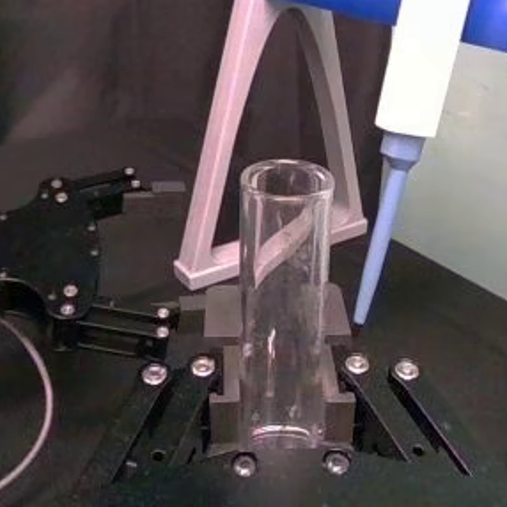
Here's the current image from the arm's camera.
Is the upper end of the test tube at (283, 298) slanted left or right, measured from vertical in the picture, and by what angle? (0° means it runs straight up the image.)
1° right

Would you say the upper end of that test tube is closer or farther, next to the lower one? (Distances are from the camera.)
closer

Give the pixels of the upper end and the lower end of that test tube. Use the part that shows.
(285, 161) and (281, 452)

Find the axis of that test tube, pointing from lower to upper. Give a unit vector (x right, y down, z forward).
x=0.01, y=-0.93, z=-0.36

